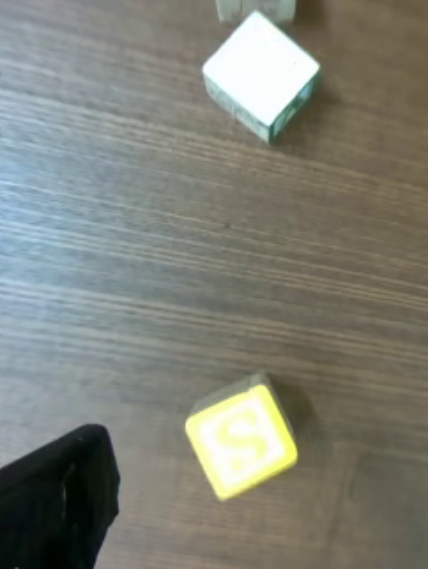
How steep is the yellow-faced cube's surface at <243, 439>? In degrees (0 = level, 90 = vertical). 3°
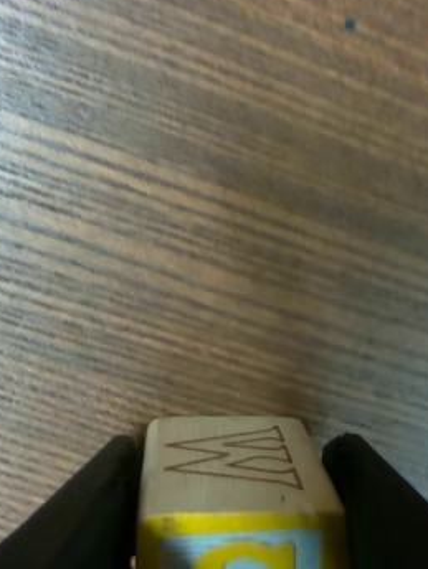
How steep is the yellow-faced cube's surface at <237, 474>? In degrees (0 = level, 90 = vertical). 89°
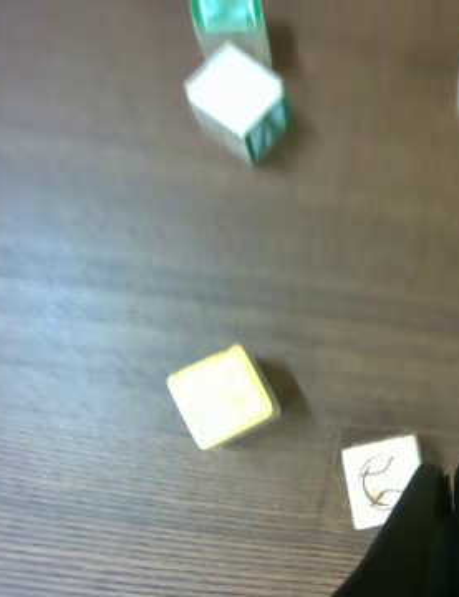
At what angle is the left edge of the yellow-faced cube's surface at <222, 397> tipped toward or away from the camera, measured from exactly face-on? 10° away from the camera
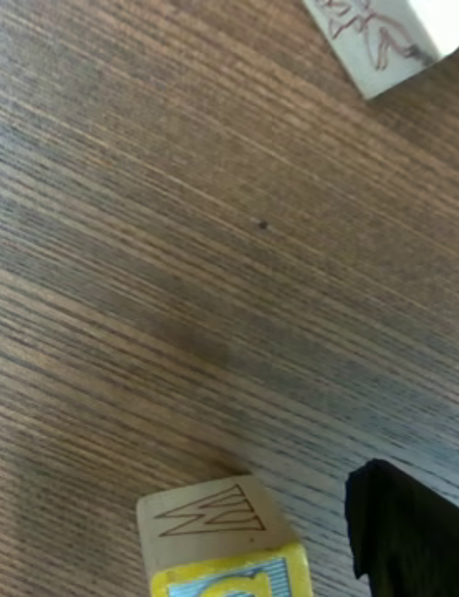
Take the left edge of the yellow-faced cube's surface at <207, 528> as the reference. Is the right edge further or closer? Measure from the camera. Closer
